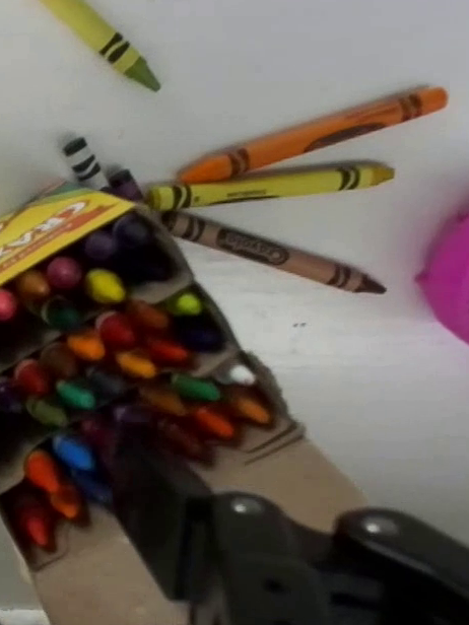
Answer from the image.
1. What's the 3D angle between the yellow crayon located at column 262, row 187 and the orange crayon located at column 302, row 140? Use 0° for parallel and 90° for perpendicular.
12°
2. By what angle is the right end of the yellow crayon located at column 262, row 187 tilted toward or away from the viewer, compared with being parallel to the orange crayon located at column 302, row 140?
3° away from the viewer
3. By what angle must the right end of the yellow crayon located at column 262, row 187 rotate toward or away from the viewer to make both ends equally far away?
turn it 26° toward the viewer
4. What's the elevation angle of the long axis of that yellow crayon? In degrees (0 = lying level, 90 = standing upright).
0°
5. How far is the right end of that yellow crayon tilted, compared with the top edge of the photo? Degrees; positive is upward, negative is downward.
7
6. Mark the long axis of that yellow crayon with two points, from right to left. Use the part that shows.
column 394, row 172 and column 147, row 201
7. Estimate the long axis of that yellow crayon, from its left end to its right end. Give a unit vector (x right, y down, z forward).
[0.91, -0.10, 0.40]
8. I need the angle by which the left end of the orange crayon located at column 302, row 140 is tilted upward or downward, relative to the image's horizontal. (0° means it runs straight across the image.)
18° downward
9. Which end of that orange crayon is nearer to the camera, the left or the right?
the left end
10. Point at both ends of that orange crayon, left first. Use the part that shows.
column 180, row 179 and column 447, row 93
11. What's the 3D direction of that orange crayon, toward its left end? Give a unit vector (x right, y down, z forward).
[-0.90, 0.28, -0.33]
